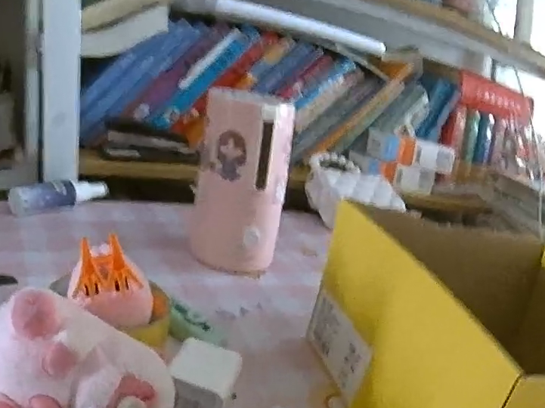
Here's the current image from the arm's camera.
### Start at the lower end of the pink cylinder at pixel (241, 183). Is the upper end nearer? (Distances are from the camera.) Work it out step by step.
Ends: upper (254, 93); lower (225, 273)
Axis, lower to upper (right, down, forward): (0.21, -0.94, -0.27)
Result: yes

